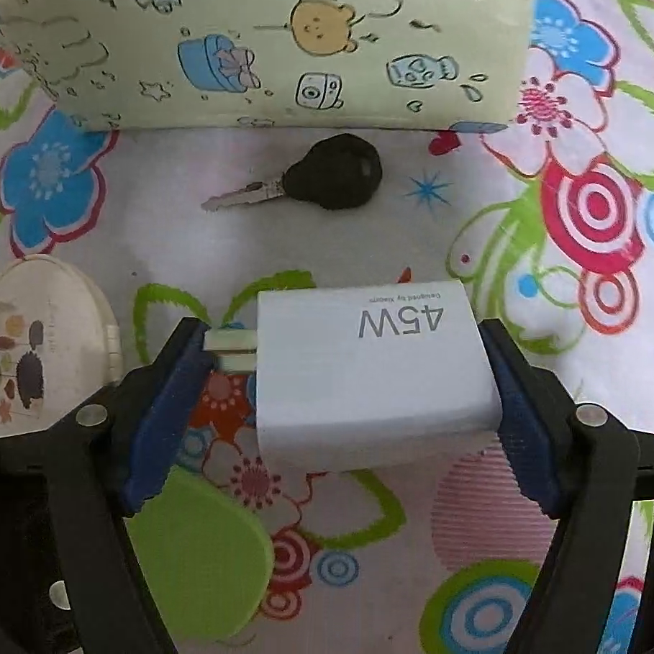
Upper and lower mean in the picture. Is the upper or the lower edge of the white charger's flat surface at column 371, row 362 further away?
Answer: the upper edge
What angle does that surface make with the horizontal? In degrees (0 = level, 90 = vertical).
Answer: 15°
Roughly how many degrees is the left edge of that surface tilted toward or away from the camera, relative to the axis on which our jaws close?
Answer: 1° away from the camera
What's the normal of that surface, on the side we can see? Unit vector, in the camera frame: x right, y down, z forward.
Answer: x=-0.03, y=-0.37, z=-0.93
